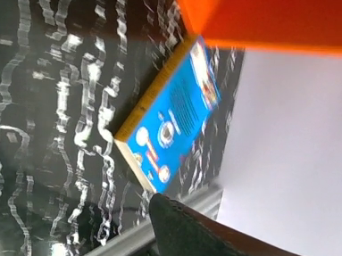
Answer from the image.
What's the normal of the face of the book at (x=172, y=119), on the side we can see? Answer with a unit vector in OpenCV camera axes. (0.83, 0.21, -0.51)
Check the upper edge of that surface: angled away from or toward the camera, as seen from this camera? toward
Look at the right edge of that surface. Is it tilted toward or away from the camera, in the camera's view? away
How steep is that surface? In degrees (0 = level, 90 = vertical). 4°
